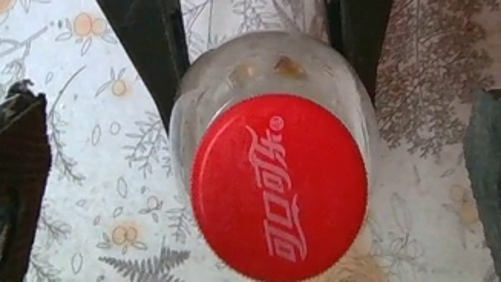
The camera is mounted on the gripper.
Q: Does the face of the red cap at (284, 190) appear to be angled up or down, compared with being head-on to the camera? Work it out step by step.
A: Normal (right, down, forward): x=-0.03, y=0.16, z=-0.99
Result: down
